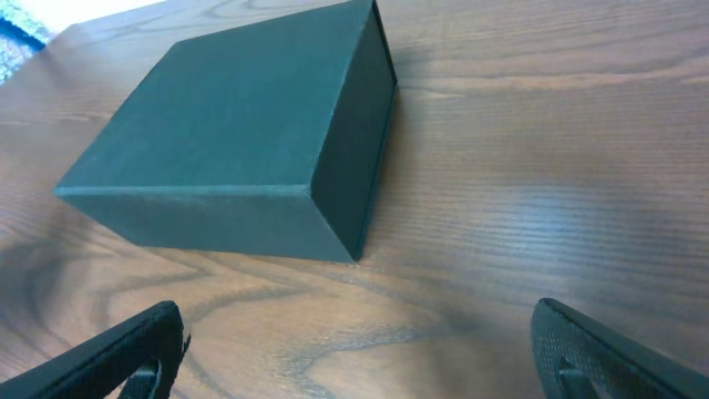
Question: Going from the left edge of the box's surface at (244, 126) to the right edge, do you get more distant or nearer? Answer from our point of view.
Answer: Nearer

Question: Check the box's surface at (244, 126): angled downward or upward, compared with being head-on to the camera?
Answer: Up

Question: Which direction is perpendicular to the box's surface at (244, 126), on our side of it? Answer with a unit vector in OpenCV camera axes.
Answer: (-0.30, -0.56, -0.78)

